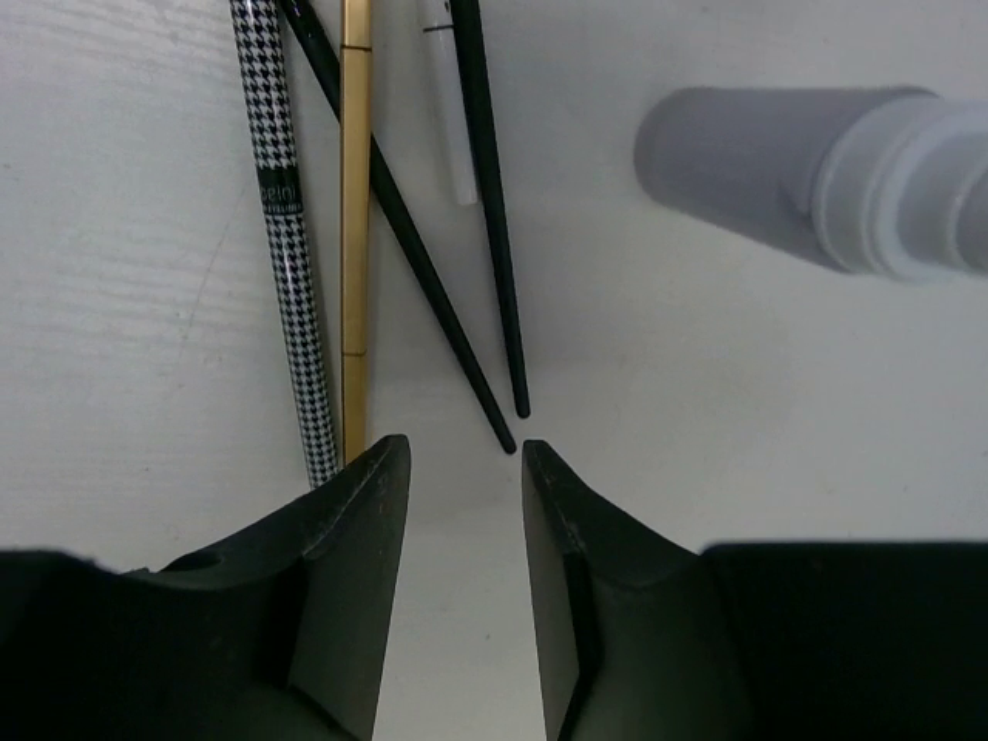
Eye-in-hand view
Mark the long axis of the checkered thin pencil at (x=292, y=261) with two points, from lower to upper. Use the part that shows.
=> (x=326, y=484) and (x=253, y=0)
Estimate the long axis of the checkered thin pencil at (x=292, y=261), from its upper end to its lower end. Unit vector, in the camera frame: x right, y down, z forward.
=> (-0.01, 0.89, 0.45)
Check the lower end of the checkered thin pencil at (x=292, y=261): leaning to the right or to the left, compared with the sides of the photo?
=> Right
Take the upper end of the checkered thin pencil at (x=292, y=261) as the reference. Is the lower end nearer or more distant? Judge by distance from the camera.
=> More distant
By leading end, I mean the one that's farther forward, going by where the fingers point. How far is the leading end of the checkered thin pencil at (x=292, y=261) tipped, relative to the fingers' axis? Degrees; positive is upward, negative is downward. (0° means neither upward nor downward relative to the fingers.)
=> 67
